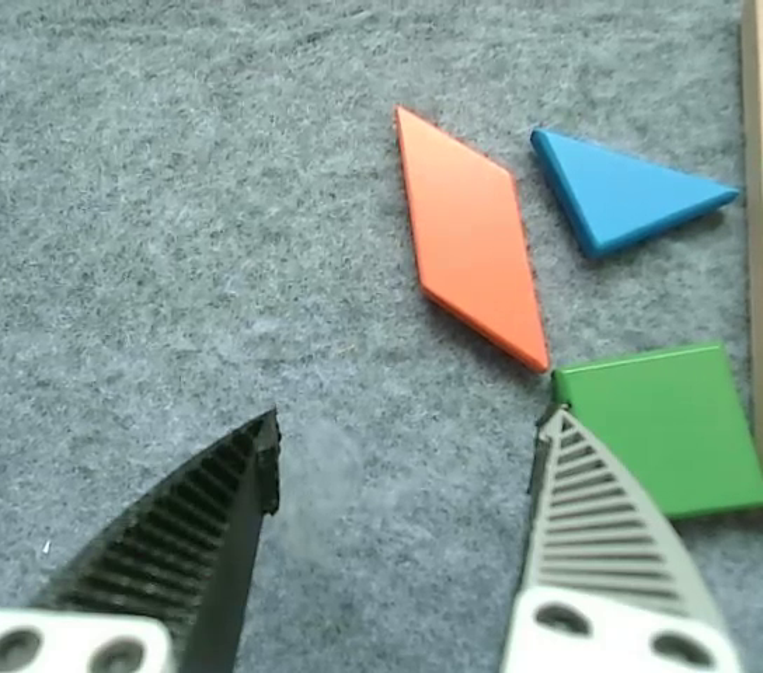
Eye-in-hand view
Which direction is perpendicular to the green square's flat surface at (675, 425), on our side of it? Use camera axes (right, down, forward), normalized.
(-0.08, -0.20, -0.98)

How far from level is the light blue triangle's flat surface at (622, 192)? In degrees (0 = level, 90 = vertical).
1°

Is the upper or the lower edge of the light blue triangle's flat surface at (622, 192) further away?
the upper edge

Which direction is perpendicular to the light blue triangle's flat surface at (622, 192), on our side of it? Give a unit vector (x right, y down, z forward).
(-0.08, -0.19, -0.98)

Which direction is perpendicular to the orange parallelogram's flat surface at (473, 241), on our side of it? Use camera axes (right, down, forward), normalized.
(-0.07, -0.20, -0.98)

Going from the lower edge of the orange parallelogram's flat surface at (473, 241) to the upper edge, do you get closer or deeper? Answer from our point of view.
deeper

